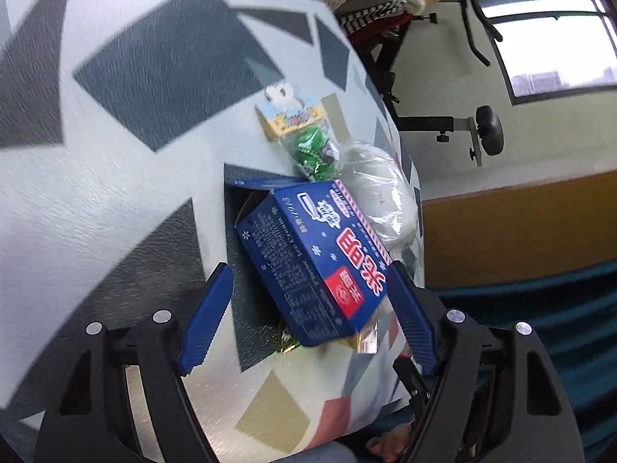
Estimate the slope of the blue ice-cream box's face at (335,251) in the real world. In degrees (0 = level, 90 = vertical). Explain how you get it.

Normal (right, down, forward): (0.65, -0.44, -0.62)
Up: (0.81, -0.09, -0.58)
Result: 23°

